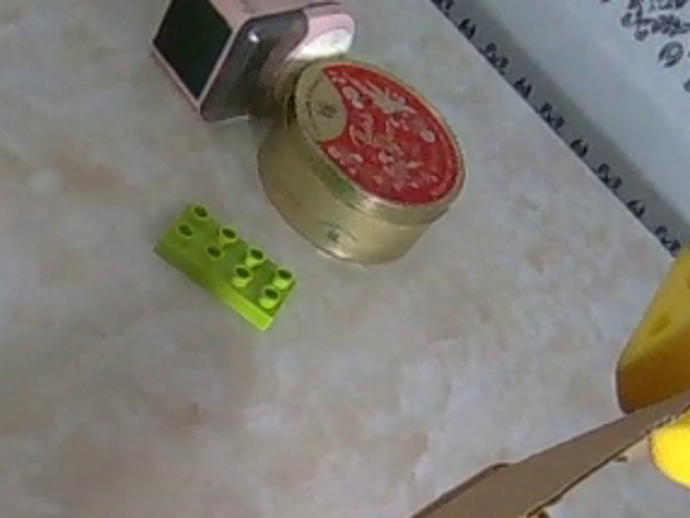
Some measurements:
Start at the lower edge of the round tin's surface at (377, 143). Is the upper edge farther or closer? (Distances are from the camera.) Farther
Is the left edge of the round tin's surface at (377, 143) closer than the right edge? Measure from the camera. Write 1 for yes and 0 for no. 1
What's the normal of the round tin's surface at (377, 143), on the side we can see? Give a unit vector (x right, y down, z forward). x=0.49, y=-0.62, z=-0.61
